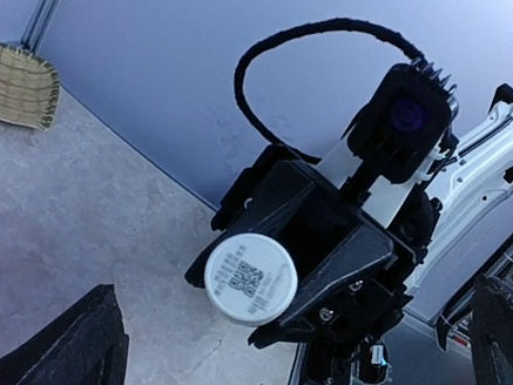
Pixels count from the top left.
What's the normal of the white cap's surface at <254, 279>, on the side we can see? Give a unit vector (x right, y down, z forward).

x=0.13, y=-0.47, z=-0.88

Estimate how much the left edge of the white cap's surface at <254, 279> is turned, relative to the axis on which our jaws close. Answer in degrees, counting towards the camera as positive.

13

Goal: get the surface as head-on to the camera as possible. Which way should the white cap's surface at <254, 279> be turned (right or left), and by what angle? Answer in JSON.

{"turn": "left", "degrees": 7}

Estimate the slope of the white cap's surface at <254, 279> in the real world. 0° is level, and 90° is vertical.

38°

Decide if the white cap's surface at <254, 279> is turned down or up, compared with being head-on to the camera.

Up

